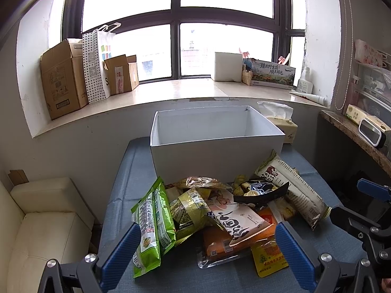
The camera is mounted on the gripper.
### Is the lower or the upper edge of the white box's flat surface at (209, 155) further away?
lower

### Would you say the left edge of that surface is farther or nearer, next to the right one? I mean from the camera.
nearer

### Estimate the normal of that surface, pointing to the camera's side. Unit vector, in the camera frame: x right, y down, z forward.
[0.18, 0.51, -0.84]

